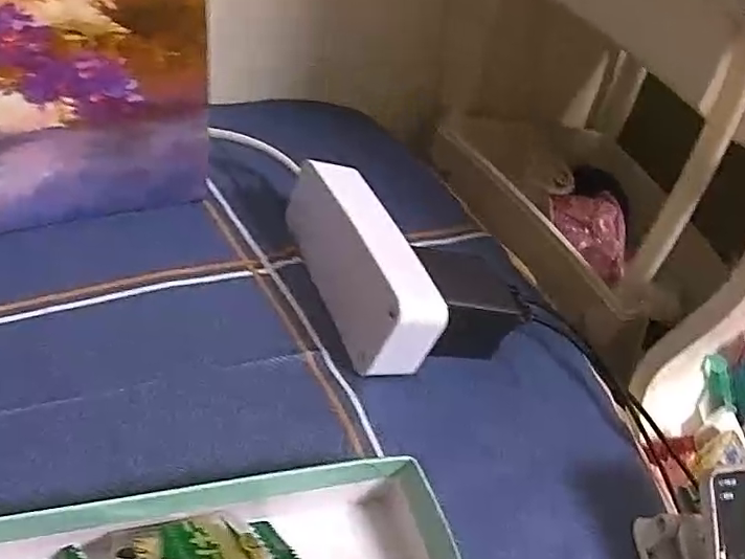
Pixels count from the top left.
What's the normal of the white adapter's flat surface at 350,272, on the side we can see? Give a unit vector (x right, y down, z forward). (-0.82, -0.06, -0.58)
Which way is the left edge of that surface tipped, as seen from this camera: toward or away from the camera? away from the camera
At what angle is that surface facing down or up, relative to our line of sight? up by 6°
